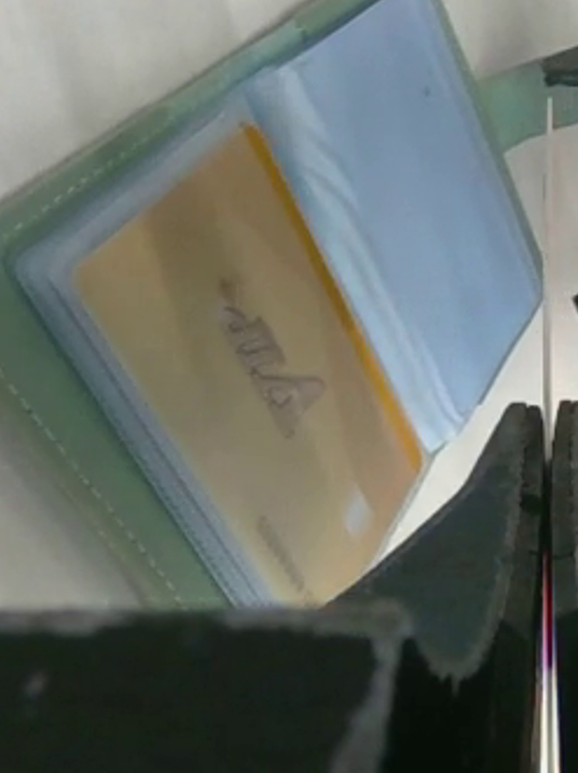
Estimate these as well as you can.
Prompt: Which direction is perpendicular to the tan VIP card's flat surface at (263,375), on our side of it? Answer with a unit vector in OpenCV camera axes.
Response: (0.75, -0.06, -0.66)

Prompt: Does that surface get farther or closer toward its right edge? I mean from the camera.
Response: Farther.

